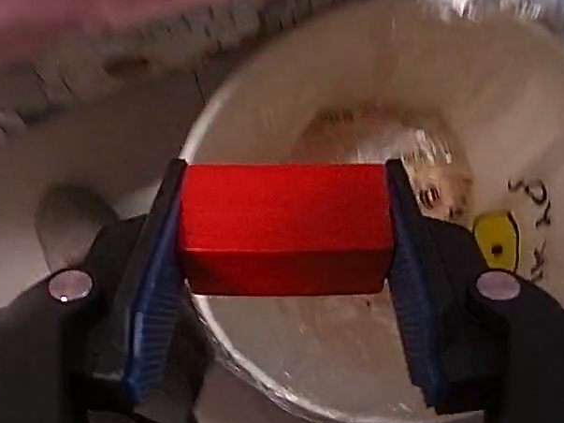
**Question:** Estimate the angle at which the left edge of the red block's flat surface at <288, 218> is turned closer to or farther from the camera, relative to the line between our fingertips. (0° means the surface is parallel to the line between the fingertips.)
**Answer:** 2° farther

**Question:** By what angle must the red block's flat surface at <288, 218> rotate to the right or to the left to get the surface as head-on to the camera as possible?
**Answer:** turn it 2° right

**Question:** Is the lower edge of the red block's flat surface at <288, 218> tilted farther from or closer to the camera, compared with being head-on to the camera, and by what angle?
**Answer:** 25° closer

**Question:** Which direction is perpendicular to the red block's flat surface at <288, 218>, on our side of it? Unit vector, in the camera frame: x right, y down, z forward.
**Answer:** x=-0.04, y=-0.44, z=-0.90

